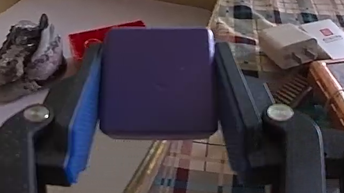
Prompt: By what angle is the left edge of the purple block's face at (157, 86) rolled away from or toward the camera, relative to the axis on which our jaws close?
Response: 2 degrees away

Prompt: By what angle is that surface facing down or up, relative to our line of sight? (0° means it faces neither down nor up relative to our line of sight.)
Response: 15 degrees up

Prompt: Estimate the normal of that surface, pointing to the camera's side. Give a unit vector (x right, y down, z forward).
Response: x=0.02, y=-0.23, z=-0.97

